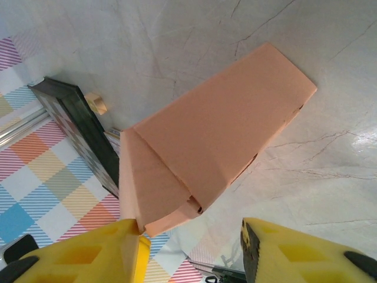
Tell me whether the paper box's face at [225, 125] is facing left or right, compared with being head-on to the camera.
Right

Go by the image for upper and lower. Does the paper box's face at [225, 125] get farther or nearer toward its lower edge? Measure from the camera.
Nearer

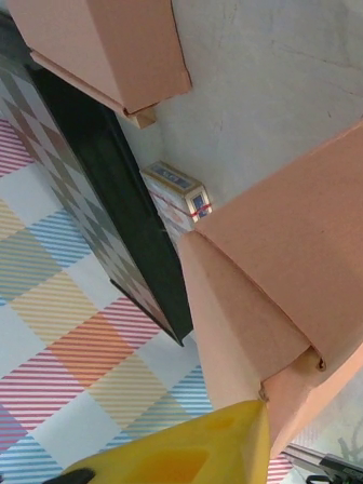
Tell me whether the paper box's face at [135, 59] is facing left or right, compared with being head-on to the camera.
Right

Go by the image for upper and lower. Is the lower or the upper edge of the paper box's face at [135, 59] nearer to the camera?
Upper

